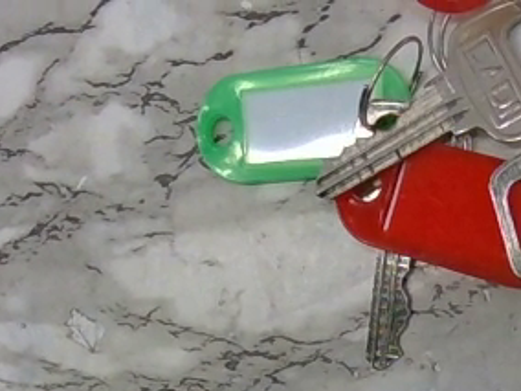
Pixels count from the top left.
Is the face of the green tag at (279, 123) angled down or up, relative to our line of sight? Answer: Up.
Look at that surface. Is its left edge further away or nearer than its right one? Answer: Further away.
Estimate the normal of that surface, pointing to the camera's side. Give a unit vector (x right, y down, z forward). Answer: x=-0.51, y=-0.15, z=-0.85
